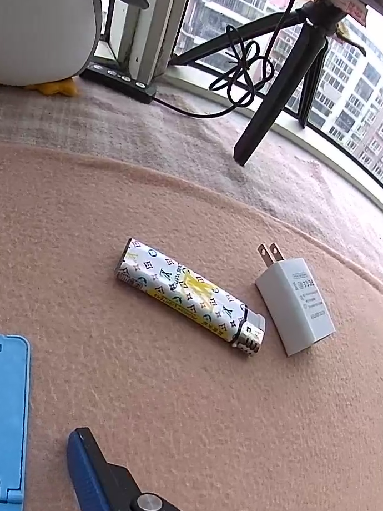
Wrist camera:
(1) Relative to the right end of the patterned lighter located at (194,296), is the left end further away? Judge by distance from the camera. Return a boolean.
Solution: false
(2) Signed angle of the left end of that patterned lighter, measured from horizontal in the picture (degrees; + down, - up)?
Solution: -32
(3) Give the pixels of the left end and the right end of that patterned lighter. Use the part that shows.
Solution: (121,255) and (262,342)
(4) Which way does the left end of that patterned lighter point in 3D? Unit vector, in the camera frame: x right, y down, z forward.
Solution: [-0.86, -0.48, -0.20]
